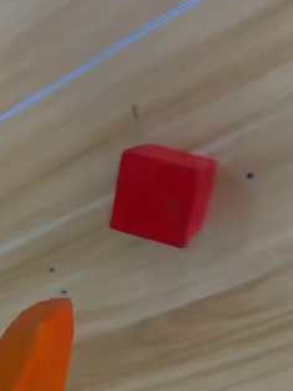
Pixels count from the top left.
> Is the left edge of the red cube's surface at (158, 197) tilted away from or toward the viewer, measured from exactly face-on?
Away from the viewer.
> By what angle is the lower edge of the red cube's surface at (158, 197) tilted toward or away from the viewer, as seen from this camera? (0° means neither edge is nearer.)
Away from the viewer by 11°.
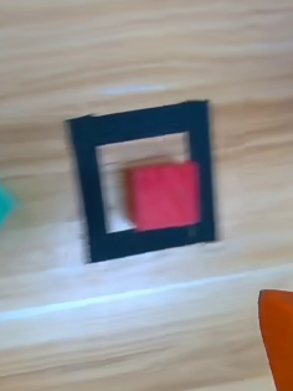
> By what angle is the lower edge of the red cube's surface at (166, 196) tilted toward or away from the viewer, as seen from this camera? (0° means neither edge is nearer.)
Away from the viewer by 9°.
